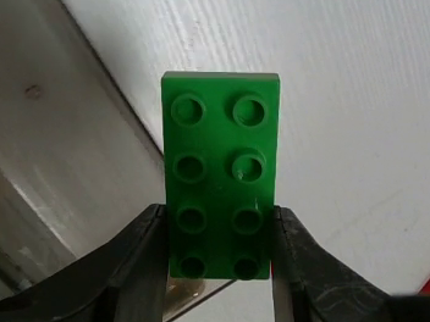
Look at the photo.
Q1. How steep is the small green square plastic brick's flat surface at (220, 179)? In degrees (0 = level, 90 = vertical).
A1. 17 degrees

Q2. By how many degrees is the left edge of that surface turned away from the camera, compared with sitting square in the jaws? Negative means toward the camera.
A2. -1

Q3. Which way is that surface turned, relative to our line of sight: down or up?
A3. down

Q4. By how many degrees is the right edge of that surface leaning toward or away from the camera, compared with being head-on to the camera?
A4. toward the camera by 2 degrees

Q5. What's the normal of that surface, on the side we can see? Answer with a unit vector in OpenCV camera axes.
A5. [-0.04, 0.37, -0.93]

